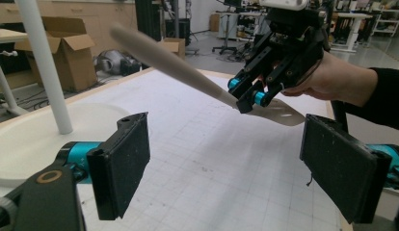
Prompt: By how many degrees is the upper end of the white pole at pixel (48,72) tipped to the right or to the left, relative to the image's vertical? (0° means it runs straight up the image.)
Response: 17° left.

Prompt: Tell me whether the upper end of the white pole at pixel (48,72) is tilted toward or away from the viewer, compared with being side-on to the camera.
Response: Toward.

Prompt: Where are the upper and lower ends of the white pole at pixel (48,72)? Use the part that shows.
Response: (26,0) and (66,133)

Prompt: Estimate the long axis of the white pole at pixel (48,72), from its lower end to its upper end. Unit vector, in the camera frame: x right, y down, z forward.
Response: (0.05, -0.88, -0.47)

